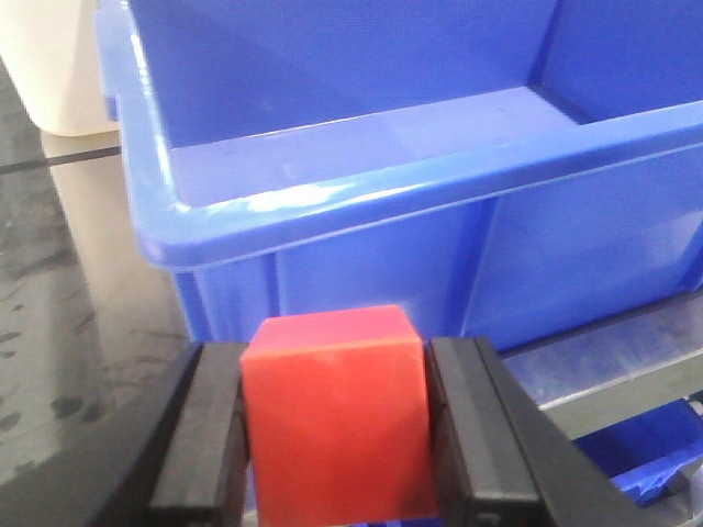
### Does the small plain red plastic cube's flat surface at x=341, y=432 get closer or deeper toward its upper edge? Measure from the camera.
Closer.

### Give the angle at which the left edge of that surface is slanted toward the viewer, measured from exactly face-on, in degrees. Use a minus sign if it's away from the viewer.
4

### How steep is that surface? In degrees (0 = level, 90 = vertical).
52°.

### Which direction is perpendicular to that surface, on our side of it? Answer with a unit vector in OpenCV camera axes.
x=0.09, y=0.09, z=-0.99

